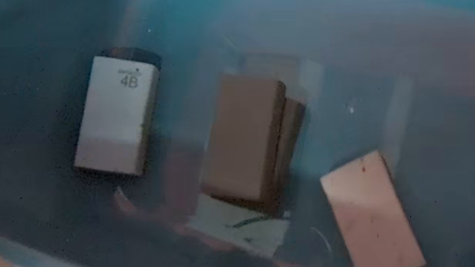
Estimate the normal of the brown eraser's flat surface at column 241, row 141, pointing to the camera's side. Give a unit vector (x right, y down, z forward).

(-0.41, -0.25, -0.88)

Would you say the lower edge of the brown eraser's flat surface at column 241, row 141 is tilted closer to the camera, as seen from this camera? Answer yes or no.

yes

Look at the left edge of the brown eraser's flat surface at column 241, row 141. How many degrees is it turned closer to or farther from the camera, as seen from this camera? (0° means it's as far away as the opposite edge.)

farther from the camera by 24°

